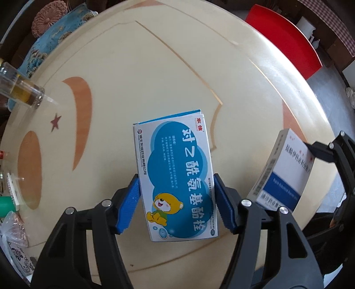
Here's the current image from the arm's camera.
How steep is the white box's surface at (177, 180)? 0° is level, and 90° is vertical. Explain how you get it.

Normal (right, down, forward): (-0.08, -0.06, -0.99)
Up: (-0.07, -0.15, -0.99)
Result: 5 deg.

